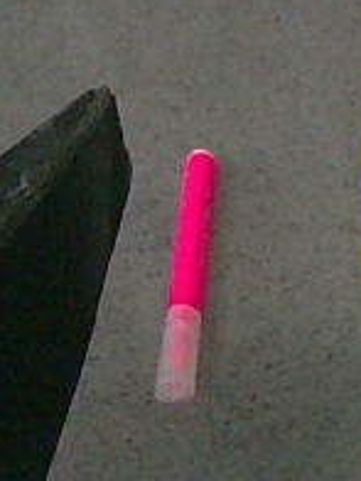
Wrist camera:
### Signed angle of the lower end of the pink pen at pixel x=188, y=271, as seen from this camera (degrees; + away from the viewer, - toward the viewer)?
-37

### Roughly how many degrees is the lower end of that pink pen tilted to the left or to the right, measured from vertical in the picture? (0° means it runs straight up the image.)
6 deg left

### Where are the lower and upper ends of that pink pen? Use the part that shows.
x=174, y=401 and x=202, y=150

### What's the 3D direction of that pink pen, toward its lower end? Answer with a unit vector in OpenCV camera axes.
x=-0.07, y=0.78, z=-0.62

